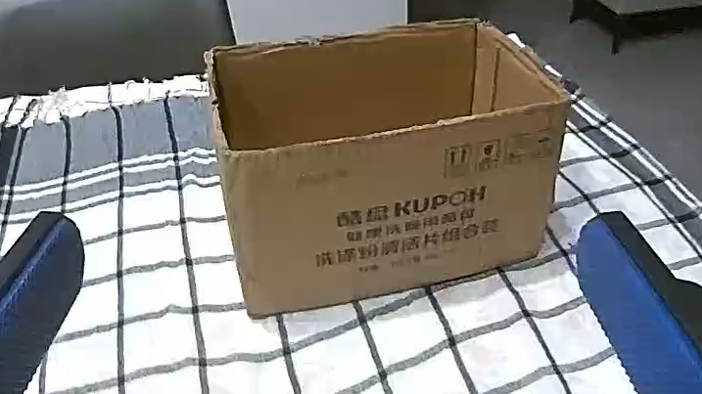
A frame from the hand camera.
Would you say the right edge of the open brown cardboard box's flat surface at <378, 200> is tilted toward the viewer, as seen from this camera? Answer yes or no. no
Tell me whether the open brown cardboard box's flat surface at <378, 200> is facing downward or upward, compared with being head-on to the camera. down
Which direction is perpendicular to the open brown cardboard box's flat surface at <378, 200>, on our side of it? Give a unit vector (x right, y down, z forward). (0.23, 0.62, -0.75)
